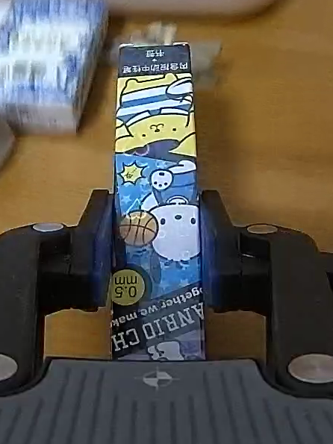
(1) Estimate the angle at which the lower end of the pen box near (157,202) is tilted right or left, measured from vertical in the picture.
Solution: right by 1 degree
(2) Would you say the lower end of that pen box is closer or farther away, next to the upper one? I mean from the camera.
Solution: closer
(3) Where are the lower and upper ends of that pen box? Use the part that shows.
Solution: (160,361) and (154,41)
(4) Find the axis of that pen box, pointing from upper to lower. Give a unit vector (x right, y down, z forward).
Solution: x=0.03, y=0.90, z=-0.43
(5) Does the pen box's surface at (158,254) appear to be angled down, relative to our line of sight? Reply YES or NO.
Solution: NO
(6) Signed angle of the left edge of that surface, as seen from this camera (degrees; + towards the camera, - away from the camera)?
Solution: -6
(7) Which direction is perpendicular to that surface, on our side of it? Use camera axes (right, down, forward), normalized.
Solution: x=-0.09, y=-0.41, z=-0.91
